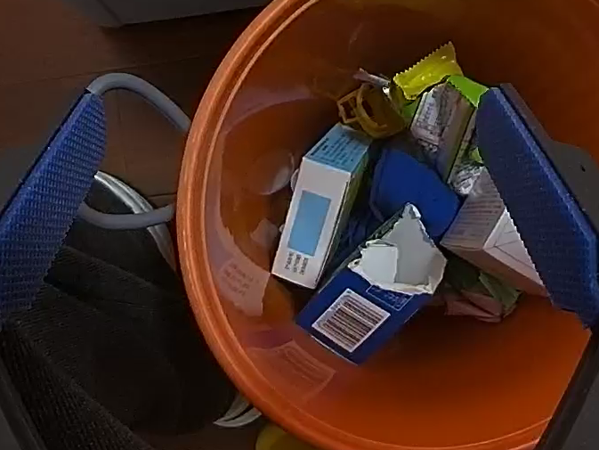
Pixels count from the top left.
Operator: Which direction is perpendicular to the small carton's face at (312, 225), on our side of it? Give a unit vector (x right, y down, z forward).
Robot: x=-0.32, y=0.35, z=-0.88
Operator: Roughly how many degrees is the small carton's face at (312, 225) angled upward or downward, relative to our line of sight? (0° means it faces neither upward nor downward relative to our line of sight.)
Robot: down by 22 degrees
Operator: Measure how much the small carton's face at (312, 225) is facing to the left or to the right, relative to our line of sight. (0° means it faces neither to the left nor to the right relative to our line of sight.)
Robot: left by 19 degrees
